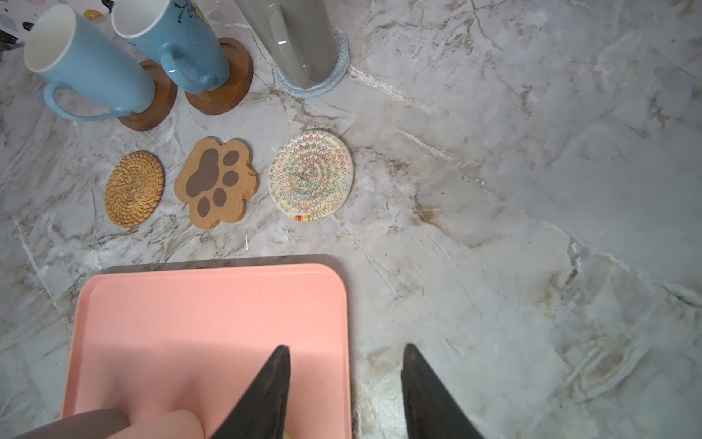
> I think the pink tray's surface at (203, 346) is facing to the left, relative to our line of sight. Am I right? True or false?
True
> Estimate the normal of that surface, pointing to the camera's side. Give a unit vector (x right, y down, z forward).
[-0.22, -0.17, -0.96]
